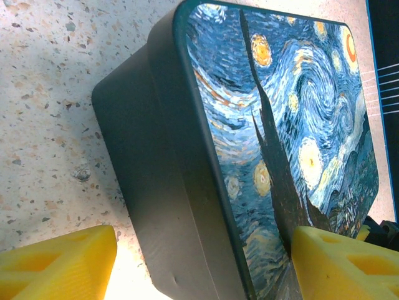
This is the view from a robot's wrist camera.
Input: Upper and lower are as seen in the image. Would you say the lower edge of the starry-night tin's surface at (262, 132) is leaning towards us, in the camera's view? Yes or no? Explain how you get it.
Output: Normal (right, down, forward): x=0.67, y=-0.08, z=-0.74
Result: Yes.
